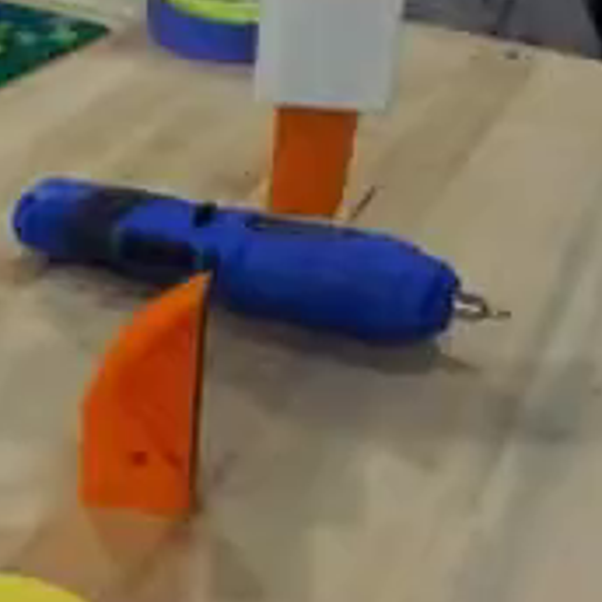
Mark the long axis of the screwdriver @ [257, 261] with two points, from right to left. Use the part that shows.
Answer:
[496, 320] and [16, 202]
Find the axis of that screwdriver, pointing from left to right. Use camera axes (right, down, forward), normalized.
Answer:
[0.94, 0.24, -0.25]
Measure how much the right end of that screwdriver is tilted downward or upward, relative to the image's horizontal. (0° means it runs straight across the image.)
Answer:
down by 14 deg
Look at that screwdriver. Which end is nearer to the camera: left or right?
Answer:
right
